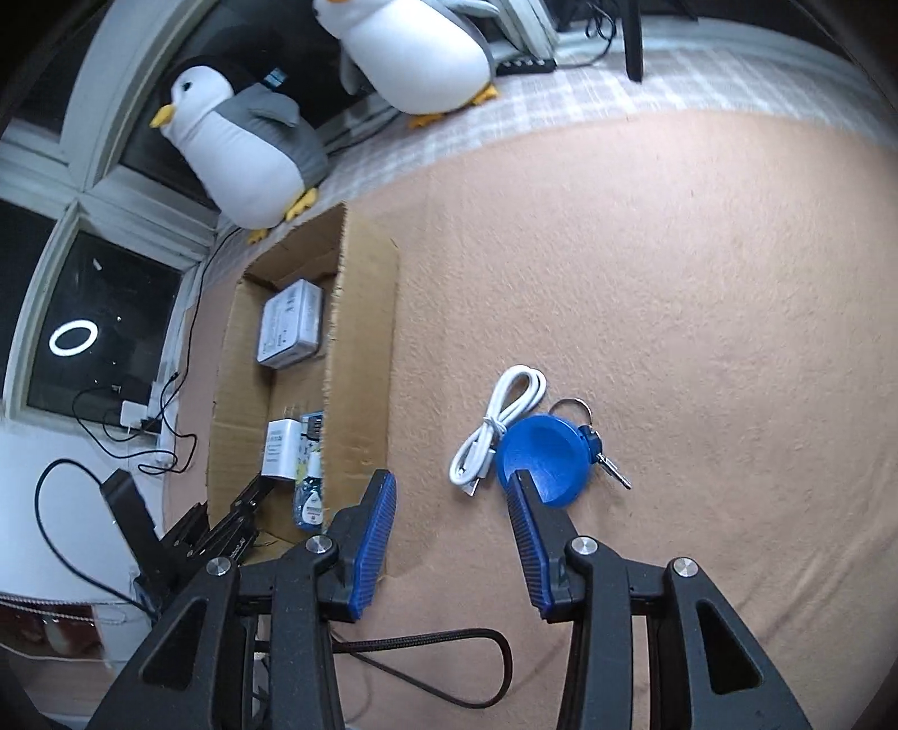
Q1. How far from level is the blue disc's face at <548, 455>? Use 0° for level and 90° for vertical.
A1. 5 deg.

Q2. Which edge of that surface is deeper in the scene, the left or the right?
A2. The left edge.

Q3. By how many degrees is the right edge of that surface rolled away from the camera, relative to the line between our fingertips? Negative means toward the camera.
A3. -32

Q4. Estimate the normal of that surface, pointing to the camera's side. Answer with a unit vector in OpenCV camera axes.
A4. (-0.54, -0.18, -0.82)

